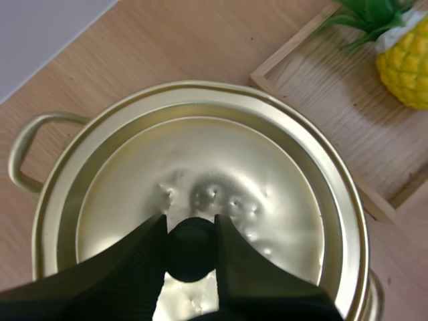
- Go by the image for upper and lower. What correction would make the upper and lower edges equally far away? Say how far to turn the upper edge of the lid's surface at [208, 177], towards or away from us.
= 0°
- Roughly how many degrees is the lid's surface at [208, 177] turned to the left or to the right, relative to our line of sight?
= Left by 5°
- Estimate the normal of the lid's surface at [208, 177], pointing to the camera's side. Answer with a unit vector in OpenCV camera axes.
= [-0.07, -0.07, -0.99]
